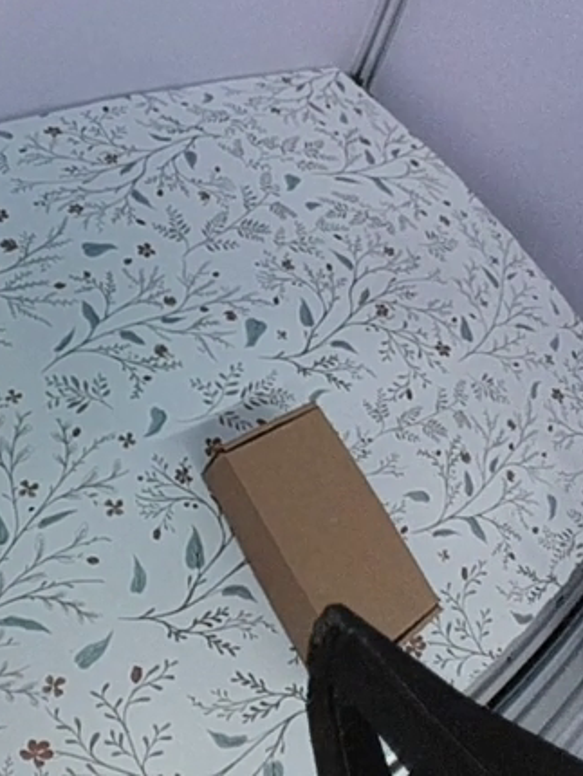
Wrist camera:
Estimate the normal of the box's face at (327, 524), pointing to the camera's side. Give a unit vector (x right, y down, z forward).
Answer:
[0.37, -0.49, -0.79]
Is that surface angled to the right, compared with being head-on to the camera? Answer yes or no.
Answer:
Yes.
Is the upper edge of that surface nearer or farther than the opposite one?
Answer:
Farther.
